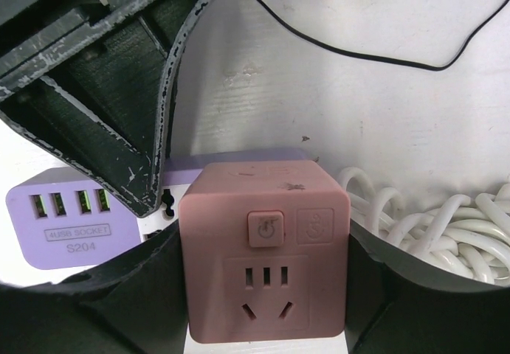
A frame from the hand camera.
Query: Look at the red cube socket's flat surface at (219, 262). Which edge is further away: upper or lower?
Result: the lower edge
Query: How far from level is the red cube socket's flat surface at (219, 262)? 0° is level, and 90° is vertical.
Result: 1 degree
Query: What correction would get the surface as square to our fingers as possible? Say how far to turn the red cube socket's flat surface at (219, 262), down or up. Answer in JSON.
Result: {"turn": "down", "degrees": 41}
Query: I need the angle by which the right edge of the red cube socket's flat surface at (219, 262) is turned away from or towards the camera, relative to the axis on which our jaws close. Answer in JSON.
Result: {"direction": "away", "degrees": 2}
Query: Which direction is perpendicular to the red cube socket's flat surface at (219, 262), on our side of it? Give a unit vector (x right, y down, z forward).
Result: x=0.00, y=0.17, z=-0.99
